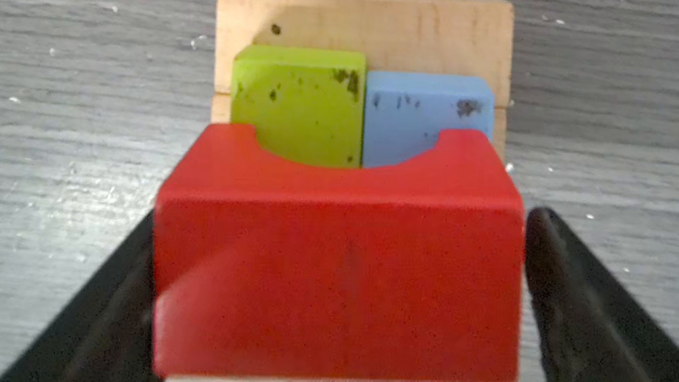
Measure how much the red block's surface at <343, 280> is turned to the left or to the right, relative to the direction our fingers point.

0 deg.

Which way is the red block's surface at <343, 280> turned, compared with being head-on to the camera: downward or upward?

Down.

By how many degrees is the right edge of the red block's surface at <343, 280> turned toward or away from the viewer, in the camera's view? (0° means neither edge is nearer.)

Toward by 3 deg.

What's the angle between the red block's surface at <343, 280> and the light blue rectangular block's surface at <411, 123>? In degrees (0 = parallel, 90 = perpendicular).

1 deg.

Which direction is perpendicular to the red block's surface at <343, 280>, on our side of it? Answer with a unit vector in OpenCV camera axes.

x=-0.05, y=0.41, z=-0.91

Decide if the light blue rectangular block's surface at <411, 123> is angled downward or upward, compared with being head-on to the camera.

Down.

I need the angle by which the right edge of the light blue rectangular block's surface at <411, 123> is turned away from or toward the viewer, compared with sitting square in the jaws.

Away by 1 deg.

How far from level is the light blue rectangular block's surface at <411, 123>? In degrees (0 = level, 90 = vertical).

5 deg.

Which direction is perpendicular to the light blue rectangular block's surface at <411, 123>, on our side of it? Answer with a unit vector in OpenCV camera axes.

x=-0.04, y=0.41, z=-0.91

